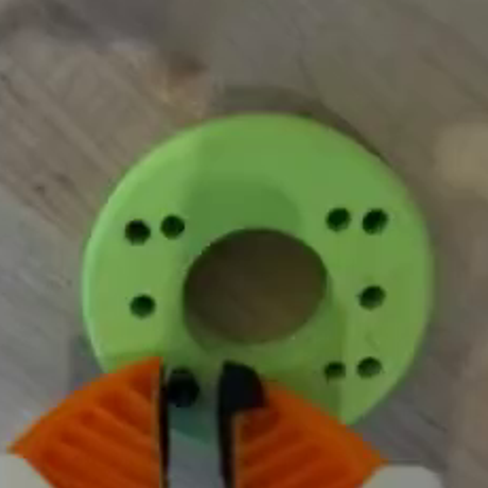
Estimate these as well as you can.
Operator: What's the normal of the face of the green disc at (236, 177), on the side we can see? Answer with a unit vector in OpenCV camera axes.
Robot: (0.04, 0.22, -0.97)
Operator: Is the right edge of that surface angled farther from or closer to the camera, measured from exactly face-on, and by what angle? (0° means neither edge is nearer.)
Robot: 2 degrees farther from the camera
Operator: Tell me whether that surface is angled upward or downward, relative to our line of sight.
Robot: downward
